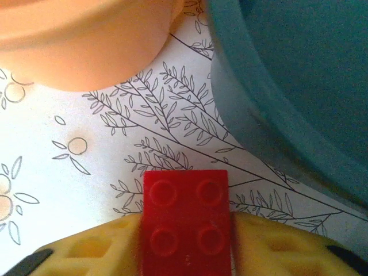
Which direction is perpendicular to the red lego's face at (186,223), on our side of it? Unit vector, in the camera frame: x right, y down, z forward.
(0.01, -0.13, -0.99)
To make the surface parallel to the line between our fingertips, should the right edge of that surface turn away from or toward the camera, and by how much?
Turn it 1 deg toward the camera.
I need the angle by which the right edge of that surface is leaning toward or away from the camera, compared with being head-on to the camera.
1 deg away.
